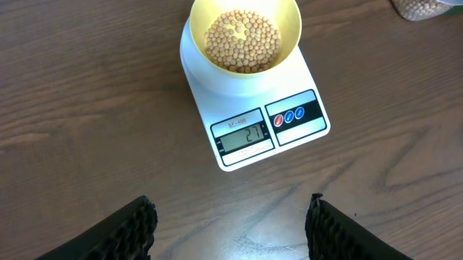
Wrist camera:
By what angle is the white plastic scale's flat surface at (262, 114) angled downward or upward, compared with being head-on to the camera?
8° up
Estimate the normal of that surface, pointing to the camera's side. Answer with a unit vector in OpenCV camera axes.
[0.05, -0.07, -1.00]
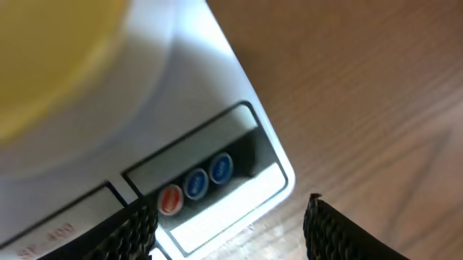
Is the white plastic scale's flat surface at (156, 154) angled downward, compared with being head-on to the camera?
yes
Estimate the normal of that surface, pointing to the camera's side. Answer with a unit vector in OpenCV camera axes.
[0.29, 0.12, -0.95]
